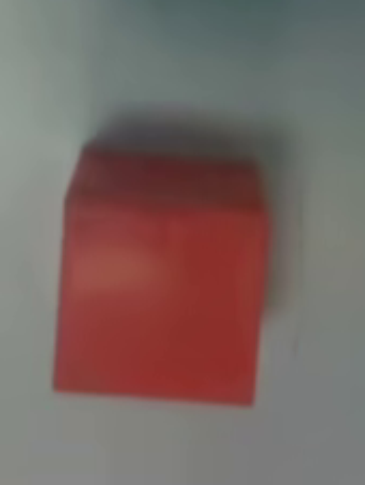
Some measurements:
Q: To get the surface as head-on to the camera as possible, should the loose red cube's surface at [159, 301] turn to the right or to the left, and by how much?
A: Turn it left by 1°
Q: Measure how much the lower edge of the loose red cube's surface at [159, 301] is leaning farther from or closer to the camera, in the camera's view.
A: Farther by 22°
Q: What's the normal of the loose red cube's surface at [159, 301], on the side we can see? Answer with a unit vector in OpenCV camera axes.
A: x=0.03, y=0.34, z=-0.94
